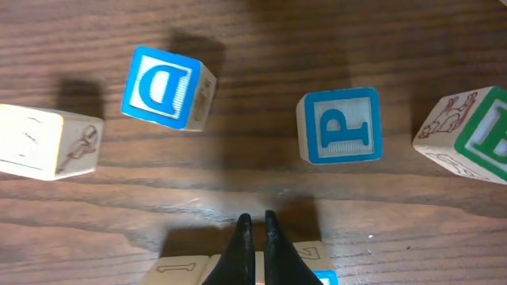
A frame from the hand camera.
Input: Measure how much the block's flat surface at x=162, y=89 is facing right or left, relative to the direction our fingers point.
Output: Left by 4°
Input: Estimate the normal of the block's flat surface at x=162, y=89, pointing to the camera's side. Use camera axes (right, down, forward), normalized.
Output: [-0.07, 0.01, -1.00]
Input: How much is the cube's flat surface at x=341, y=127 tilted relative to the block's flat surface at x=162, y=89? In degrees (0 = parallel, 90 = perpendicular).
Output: 1°
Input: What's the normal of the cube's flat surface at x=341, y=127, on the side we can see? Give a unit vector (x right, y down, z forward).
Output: [-0.06, 0.01, -1.00]
